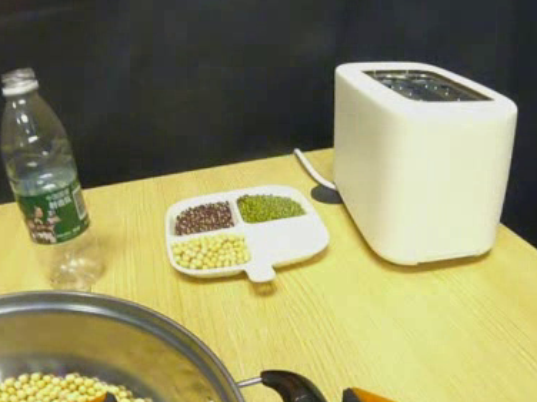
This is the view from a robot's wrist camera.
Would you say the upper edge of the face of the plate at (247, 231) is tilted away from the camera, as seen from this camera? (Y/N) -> Y
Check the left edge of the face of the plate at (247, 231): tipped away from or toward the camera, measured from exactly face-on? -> away
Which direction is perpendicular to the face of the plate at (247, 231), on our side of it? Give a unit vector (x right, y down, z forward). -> (-0.10, -0.88, -0.47)
